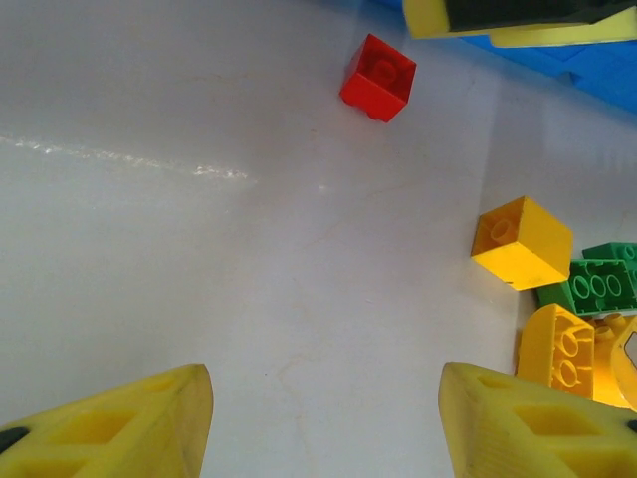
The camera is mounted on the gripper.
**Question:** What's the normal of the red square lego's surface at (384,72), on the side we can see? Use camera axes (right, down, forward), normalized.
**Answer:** x=0.43, y=-0.29, z=-0.86

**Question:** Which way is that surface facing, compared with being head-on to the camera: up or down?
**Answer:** up

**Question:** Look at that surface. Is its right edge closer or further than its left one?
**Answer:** further

